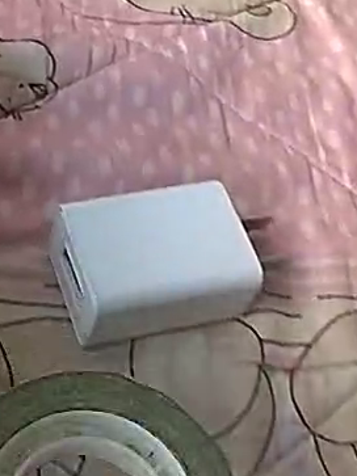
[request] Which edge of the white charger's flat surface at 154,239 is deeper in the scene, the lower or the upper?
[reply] Upper.
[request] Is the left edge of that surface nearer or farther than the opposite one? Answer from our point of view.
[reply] Nearer.
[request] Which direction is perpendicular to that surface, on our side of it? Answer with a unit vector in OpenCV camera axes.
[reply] x=0.23, y=-0.55, z=-0.80
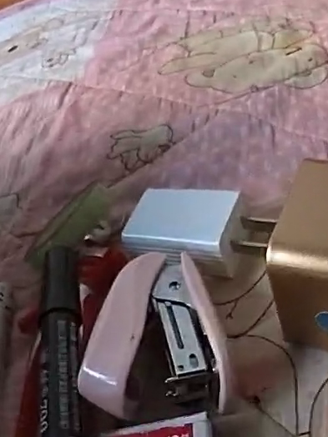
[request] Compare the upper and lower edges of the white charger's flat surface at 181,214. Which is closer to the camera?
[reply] Lower.
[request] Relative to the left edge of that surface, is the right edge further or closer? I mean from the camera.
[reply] Closer.
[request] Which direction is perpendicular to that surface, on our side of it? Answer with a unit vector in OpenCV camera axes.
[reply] x=-0.35, y=-0.69, z=-0.64
